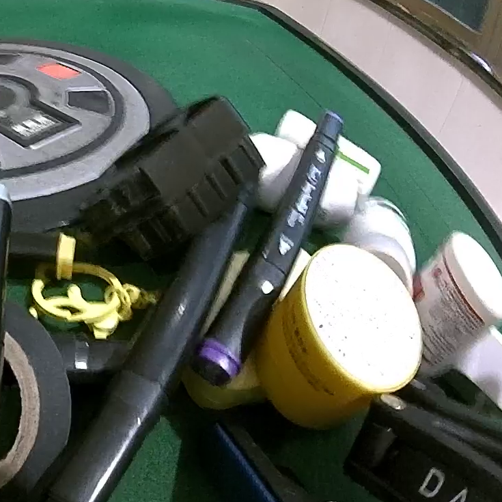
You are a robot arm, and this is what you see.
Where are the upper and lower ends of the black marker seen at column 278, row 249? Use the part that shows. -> column 334, row 113 and column 205, row 380
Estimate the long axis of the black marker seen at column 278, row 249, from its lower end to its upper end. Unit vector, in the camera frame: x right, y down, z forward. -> x=0.39, y=-0.66, z=0.64
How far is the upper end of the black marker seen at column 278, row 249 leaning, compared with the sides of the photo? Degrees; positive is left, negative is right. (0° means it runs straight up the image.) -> -26
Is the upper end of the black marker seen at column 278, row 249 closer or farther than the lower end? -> farther
